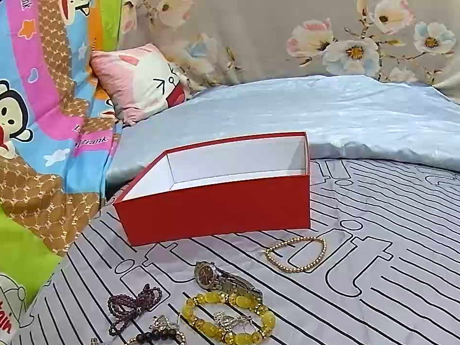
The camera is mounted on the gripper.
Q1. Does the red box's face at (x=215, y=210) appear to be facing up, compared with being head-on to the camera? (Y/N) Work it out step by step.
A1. Normal (right, down, forward): x=-0.17, y=0.40, z=-0.90
Result: N

